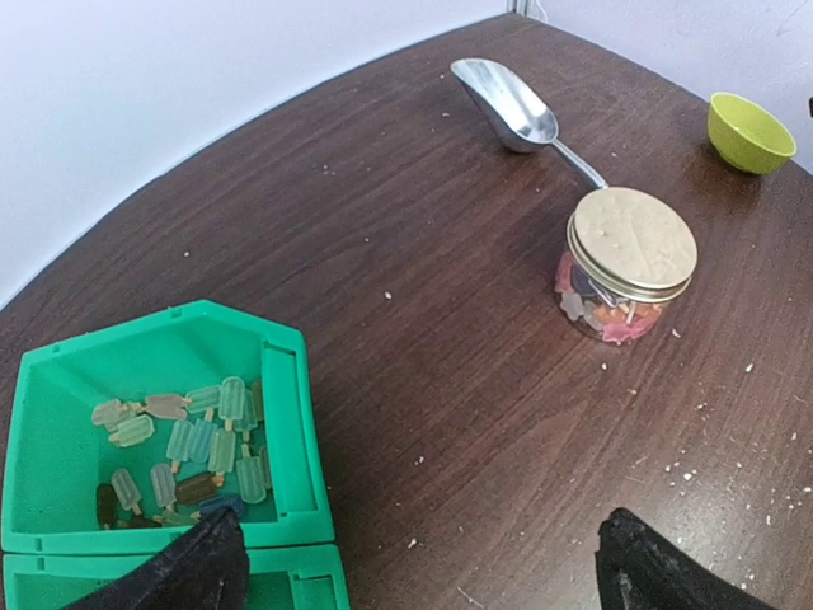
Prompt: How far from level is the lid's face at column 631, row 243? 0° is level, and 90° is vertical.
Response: 1°.

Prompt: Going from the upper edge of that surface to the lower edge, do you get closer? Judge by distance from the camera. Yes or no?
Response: Yes.

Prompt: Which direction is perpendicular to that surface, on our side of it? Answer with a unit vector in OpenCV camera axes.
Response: x=-0.07, y=-0.53, z=-0.84

